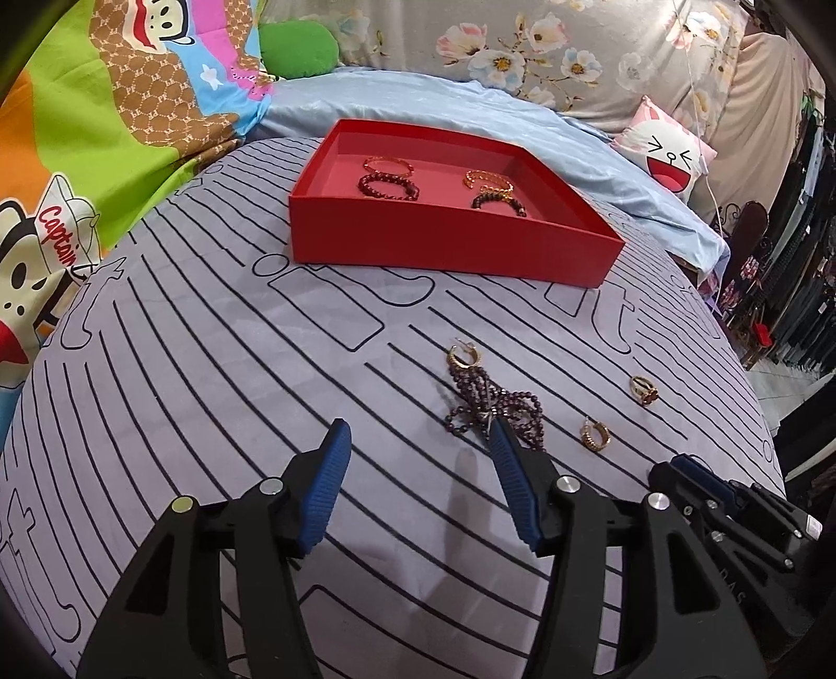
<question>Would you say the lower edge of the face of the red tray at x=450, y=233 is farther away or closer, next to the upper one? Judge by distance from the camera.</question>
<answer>farther away</answer>
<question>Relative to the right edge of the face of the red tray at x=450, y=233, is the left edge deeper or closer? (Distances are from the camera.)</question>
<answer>closer</answer>
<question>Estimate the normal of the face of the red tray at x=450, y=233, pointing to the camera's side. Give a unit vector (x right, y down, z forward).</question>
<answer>x=0.09, y=0.79, z=-0.61</answer>
